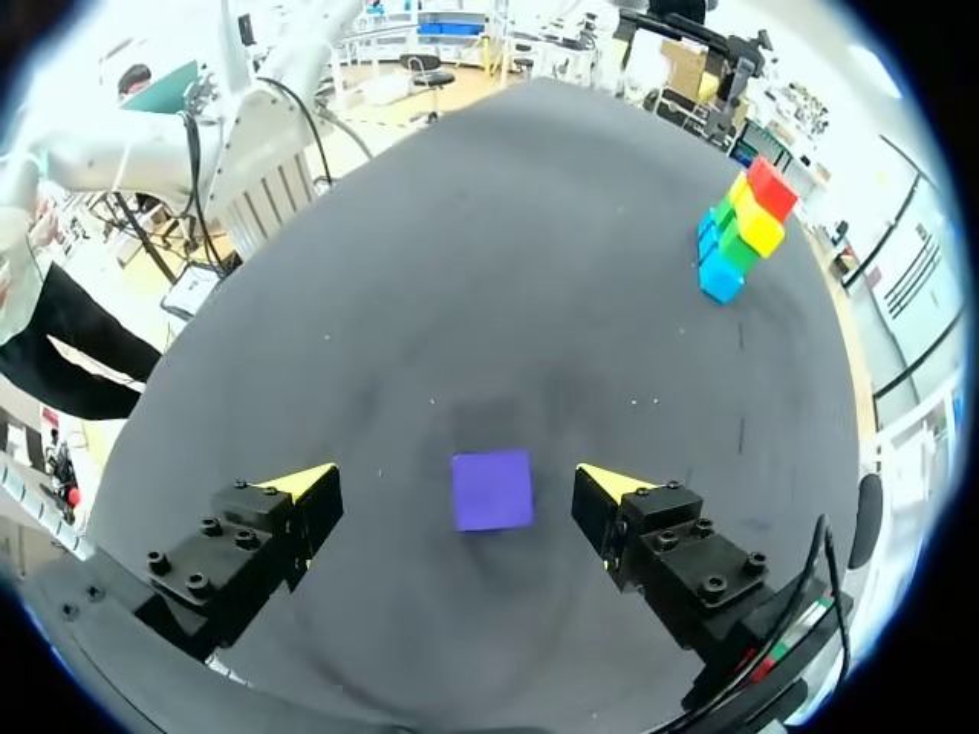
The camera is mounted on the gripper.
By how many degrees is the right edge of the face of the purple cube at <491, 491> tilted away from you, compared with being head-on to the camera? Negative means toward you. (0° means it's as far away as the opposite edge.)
6
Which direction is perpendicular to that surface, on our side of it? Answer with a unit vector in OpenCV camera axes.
(0.09, -0.44, -0.89)
